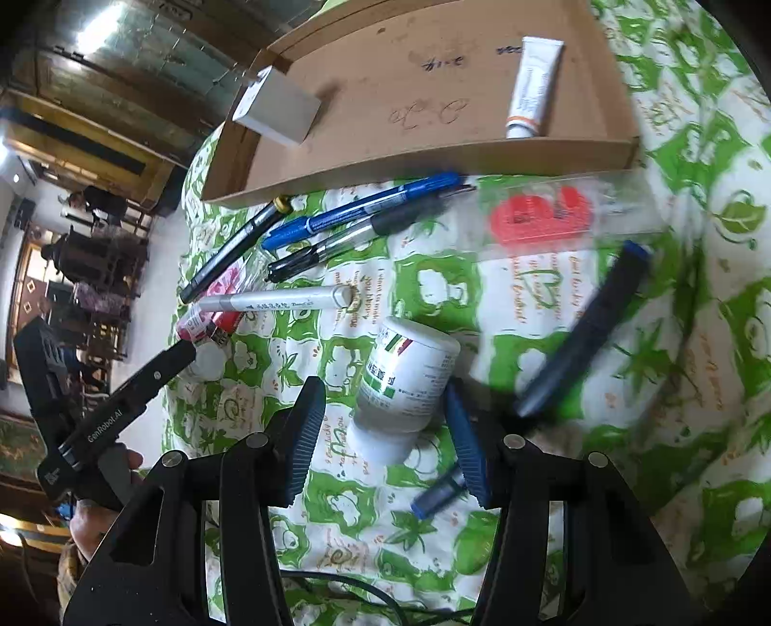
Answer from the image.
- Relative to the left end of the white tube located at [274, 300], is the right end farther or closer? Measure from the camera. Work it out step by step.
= Ends: right [353, 296]; left [196, 305]
Axis, left to right (right, down, forward): [0.93, -0.02, -0.36]
Result: Closer
